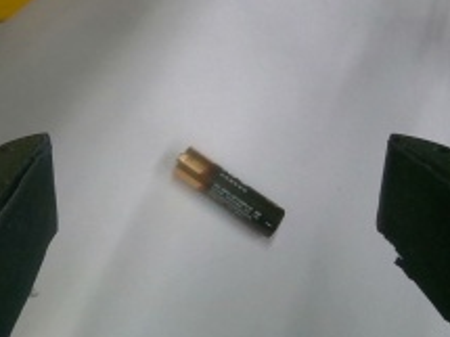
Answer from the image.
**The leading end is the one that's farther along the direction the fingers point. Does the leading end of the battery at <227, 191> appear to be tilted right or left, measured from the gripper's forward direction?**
Left

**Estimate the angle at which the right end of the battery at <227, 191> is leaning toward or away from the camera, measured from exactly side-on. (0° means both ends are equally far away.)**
Away from the camera by 2°

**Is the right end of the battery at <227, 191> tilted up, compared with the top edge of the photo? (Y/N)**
N

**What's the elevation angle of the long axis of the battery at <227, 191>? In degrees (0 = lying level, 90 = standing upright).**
3°

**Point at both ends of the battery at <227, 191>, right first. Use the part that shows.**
<279, 225> and <178, 158>

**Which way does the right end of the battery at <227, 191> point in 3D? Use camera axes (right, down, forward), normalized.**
[0.84, 0.55, 0.01]

